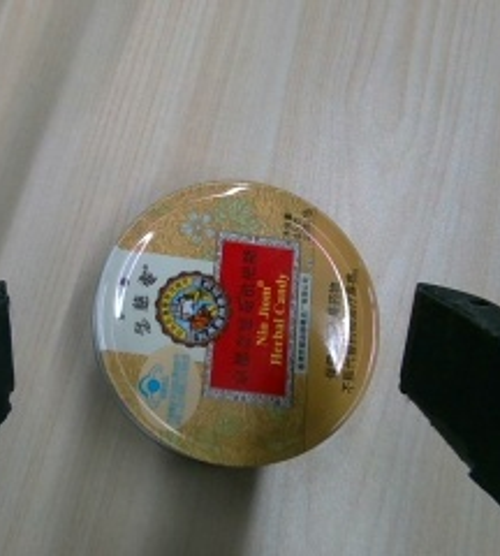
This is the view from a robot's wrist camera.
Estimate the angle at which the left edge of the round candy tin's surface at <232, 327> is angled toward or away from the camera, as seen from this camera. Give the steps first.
Normal (right, down, forward): (0.23, -0.21, -0.95)
Result: 12 degrees toward
